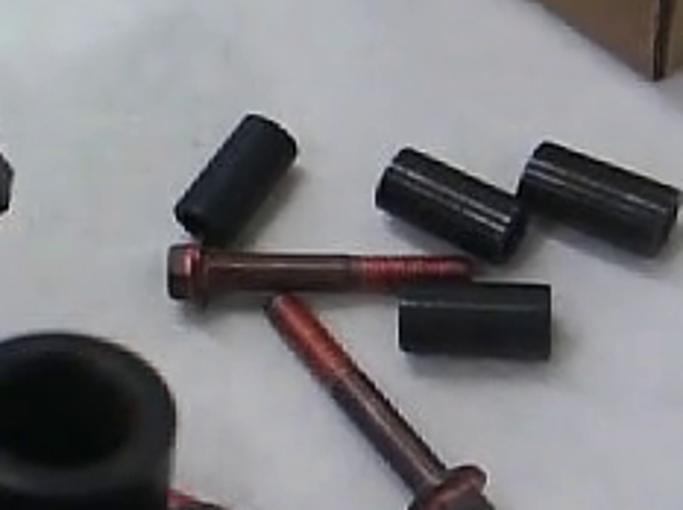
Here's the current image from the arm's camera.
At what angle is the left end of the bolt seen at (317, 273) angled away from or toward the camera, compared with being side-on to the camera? Away from the camera by 5°
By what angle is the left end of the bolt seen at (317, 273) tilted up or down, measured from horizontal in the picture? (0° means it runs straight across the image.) Down by 1°
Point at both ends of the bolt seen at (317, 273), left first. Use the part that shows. (168, 274) and (473, 271)
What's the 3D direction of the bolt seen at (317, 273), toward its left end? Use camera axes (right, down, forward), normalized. [-1.00, 0.02, 0.07]
